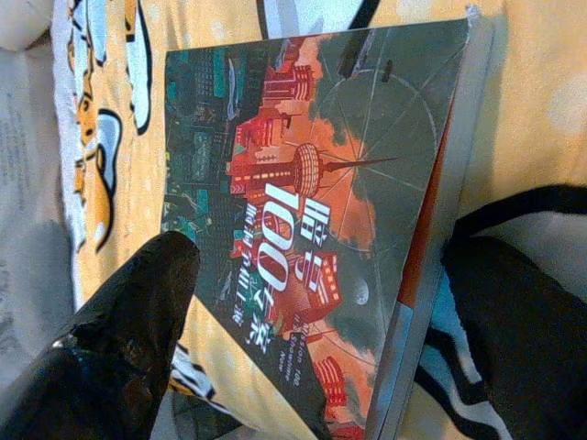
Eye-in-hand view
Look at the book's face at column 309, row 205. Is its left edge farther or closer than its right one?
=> Farther
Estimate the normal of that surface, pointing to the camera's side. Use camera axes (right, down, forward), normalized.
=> [-0.80, 0.11, -0.59]
